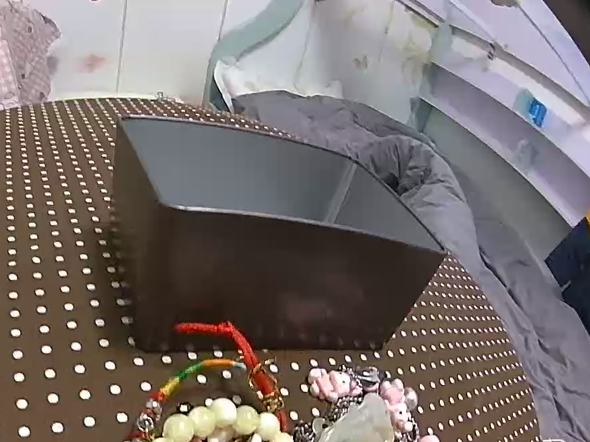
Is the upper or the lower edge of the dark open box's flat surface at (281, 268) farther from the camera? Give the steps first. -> Normal (right, down, forward): (0.42, 0.55, -0.73)
Result: lower
